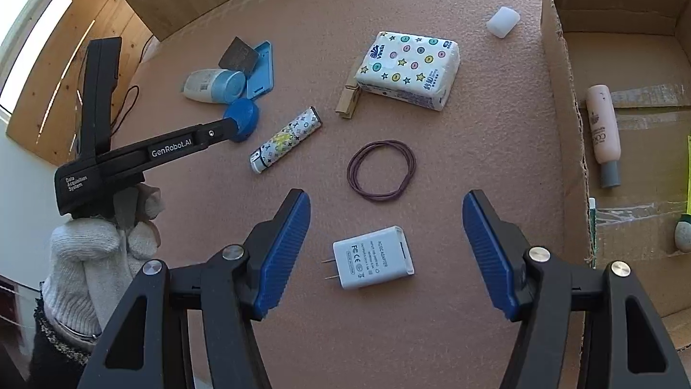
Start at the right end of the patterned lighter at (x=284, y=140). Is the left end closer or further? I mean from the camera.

Further.

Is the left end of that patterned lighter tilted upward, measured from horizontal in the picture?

No.

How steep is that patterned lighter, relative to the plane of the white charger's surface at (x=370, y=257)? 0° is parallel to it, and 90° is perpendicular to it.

2 deg.

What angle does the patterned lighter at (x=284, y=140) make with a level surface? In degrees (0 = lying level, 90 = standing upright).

0 deg.

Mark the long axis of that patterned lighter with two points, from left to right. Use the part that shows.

(x=252, y=168) and (x=318, y=113)

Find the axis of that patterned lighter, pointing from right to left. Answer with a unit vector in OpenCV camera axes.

(-0.77, 0.58, 0.24)

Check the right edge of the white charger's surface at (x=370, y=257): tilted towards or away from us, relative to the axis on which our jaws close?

Towards us.

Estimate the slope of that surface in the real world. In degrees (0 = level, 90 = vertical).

2 deg.

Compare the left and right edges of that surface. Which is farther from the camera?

The left edge.

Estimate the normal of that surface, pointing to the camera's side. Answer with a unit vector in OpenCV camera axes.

(-0.40, -0.23, -0.89)

